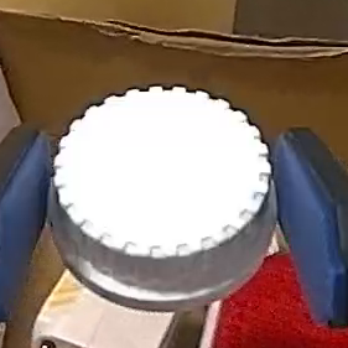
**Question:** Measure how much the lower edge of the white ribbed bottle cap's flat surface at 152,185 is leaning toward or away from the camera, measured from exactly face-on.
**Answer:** 38° toward the camera

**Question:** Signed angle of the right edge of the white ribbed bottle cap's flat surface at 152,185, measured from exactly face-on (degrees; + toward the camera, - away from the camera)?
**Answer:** 0

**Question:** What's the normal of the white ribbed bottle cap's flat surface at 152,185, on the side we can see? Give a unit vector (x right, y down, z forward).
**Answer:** (0.01, -0.63, -0.78)

